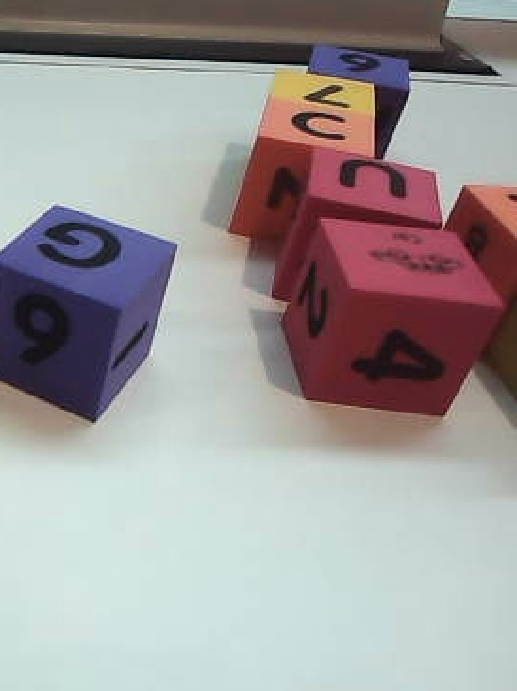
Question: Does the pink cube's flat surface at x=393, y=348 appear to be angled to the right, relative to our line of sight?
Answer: Yes.

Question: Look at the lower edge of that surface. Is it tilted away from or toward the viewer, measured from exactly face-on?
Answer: Away from the viewer.

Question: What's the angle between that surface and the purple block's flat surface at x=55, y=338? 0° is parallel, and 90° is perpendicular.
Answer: 24 degrees.

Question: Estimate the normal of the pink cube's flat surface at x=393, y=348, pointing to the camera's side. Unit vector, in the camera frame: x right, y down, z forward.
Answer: (0.15, 0.58, -0.80)

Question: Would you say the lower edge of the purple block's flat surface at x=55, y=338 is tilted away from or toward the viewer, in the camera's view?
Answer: Away from the viewer.

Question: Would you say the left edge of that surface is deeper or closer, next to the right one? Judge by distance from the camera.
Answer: Deeper.

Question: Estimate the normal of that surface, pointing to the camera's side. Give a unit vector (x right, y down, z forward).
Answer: (-0.25, 0.48, -0.84)

